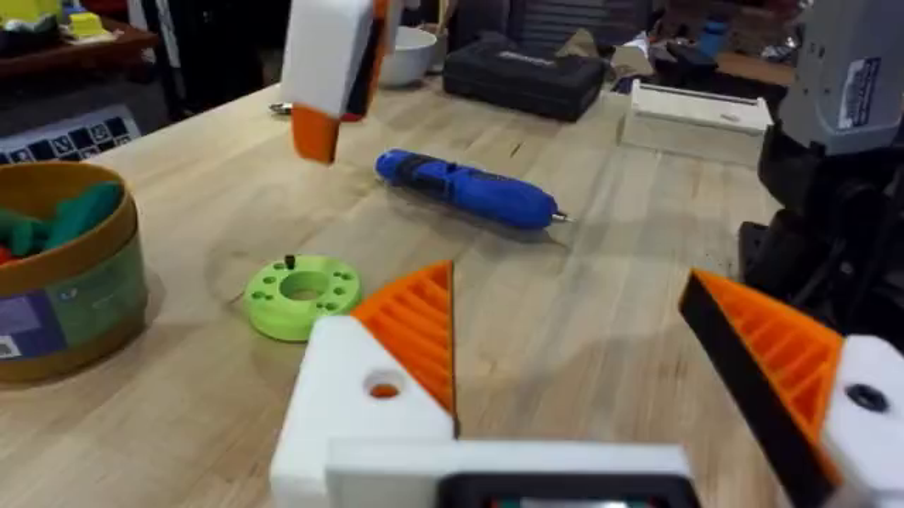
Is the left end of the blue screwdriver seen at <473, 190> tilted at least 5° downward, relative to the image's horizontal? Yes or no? No
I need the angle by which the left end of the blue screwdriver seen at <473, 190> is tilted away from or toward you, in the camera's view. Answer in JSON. {"direction": "away", "degrees": 25}
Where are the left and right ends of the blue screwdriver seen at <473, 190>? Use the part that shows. <377, 160> and <569, 221>
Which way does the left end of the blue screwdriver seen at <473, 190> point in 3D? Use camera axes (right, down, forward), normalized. (-0.85, -0.33, 0.41)
